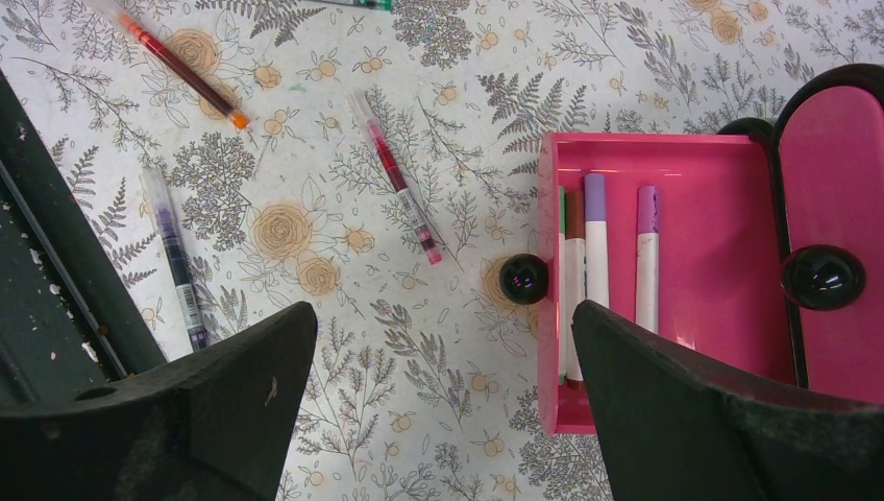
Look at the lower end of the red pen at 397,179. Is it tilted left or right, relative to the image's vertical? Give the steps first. Ends: lower 438,262; upper 353,91
Result: right
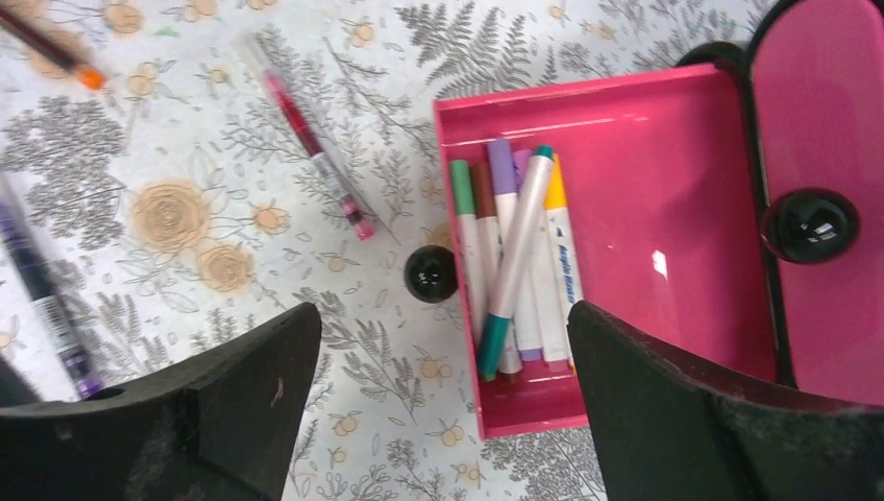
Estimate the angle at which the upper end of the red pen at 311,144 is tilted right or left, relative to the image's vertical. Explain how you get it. Ends: upper 243,37; lower 369,236
Result: left by 32 deg
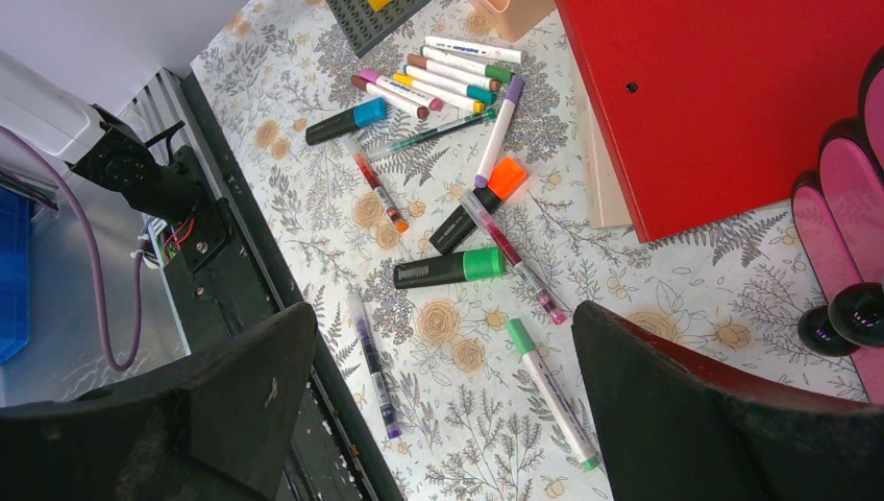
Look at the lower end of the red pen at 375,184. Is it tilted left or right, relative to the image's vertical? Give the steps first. Ends: lower 404,231; upper 345,135
Result: right
